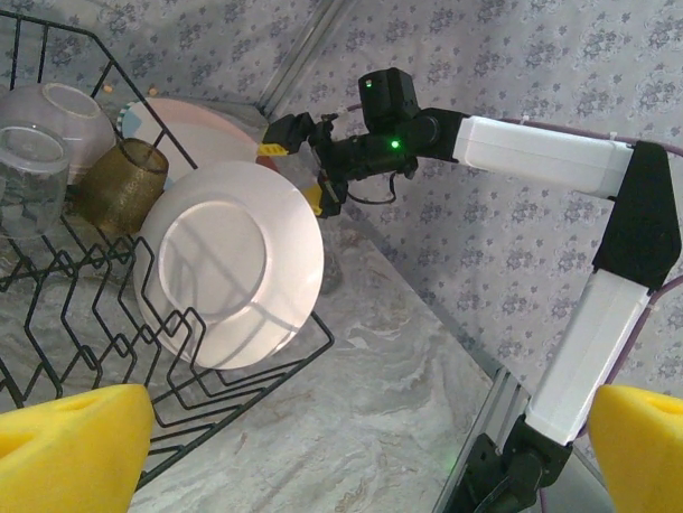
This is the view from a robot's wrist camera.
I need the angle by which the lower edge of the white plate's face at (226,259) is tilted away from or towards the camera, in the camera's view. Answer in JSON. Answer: {"direction": "towards", "degrees": 7}
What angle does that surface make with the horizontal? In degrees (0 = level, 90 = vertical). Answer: 64°
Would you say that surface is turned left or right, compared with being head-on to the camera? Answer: left
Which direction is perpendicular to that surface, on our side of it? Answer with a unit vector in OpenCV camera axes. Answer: [-0.23, -0.11, -0.97]
